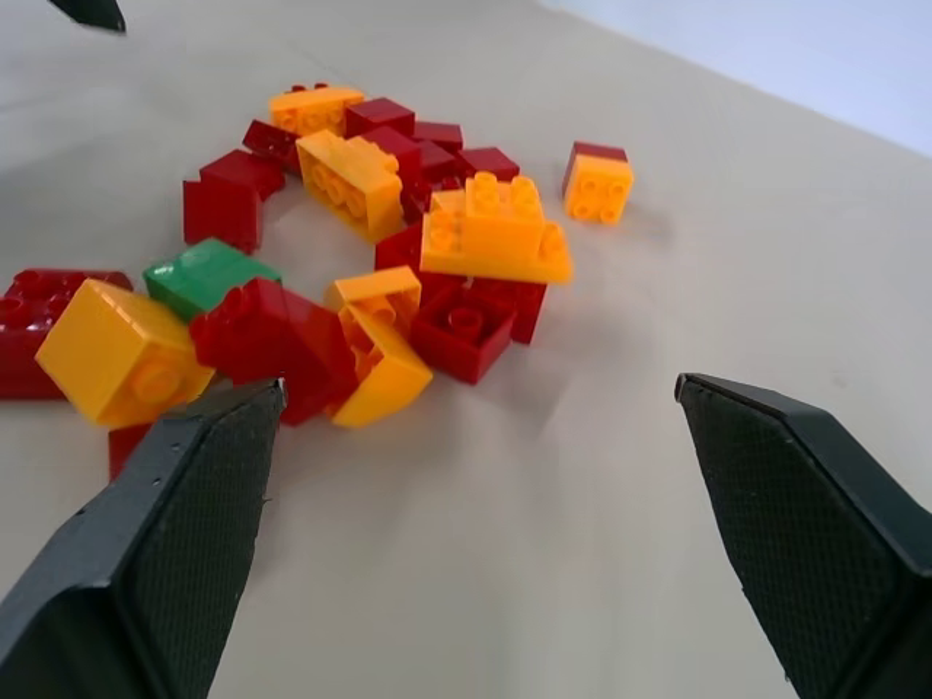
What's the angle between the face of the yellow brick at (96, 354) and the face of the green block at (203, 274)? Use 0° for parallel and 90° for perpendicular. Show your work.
Normal (right, down, forward): (-0.29, -0.20, -0.94)
Other normal: (0.16, -0.74, -0.65)
Result: 44 degrees

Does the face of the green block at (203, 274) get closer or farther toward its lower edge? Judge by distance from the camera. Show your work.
Normal (right, down, forward): (0.16, -0.74, -0.65)
Result: closer

